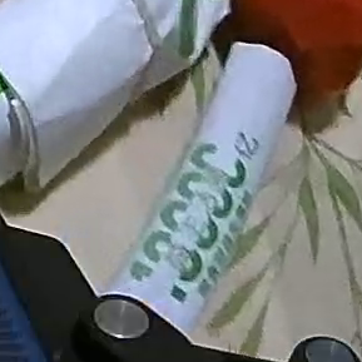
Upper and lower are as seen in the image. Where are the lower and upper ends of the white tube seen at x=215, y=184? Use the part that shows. x=149, y=314 and x=270, y=48
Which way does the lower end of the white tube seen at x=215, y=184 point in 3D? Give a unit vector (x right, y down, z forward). x=-0.38, y=0.77, z=-0.52
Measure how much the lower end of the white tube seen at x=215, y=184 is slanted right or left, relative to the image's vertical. left by 24 degrees
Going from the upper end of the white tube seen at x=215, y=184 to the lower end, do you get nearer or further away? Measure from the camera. nearer
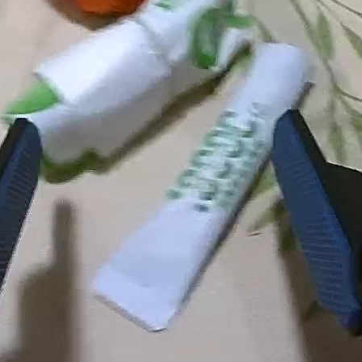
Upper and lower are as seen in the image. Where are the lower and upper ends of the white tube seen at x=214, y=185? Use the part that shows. x=127, y=318 and x=292, y=45
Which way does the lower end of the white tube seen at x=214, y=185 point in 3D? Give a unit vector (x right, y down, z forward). x=-0.52, y=0.83, z=-0.20
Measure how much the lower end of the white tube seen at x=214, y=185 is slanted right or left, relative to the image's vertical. left by 31 degrees
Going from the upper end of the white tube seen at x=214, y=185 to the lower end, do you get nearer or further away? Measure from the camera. nearer
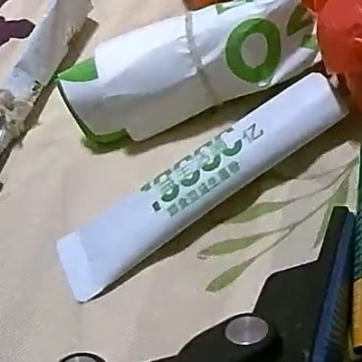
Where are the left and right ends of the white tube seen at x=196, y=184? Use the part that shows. x=61, y=280 and x=334, y=90
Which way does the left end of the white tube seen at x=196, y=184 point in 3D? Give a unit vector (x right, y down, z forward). x=-0.81, y=0.56, z=0.17
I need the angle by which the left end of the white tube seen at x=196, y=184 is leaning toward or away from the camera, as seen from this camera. away by 9 degrees
